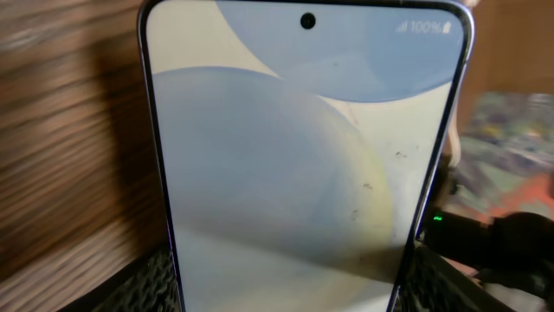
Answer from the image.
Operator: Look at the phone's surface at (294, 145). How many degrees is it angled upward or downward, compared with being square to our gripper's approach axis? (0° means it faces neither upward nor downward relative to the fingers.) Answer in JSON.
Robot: {"direction": "up", "degrees": 3}
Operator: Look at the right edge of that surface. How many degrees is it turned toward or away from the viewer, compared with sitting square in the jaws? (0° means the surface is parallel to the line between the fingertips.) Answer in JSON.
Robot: {"direction": "toward", "degrees": 2}
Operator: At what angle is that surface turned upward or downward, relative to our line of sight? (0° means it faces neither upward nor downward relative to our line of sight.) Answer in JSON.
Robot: {"direction": "down", "degrees": 21}
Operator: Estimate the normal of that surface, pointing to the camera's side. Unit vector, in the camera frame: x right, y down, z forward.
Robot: [-0.04, 0.39, -0.92]
